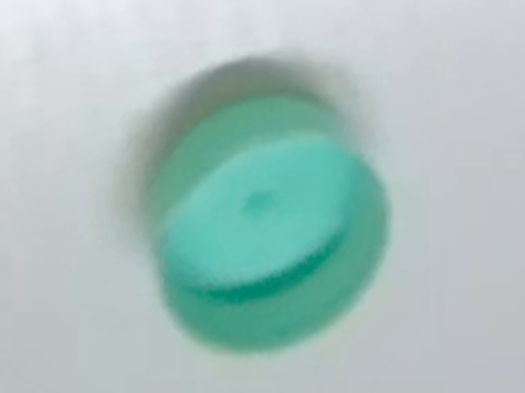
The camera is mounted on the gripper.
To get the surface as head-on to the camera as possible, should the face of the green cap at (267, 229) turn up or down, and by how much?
Turn it 40 deg up.

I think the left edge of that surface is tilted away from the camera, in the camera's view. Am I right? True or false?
False.

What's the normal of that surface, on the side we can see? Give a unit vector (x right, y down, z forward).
x=0.34, y=0.59, z=-0.73

